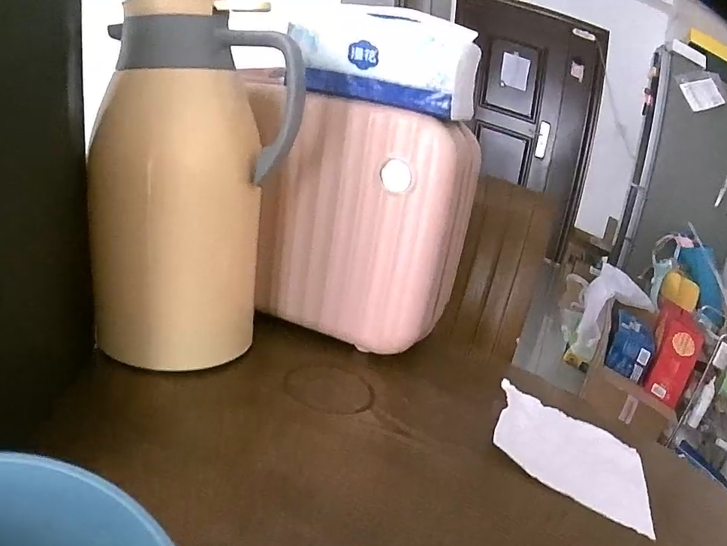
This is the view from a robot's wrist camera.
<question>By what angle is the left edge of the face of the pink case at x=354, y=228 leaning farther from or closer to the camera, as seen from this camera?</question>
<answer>20 degrees farther.</answer>
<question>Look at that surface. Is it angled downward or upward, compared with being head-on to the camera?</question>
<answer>Down.</answer>
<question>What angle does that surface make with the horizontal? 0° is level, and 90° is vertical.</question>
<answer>89 degrees.</answer>
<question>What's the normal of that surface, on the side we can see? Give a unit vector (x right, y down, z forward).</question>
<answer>[-0.33, 0.25, -0.91]</answer>
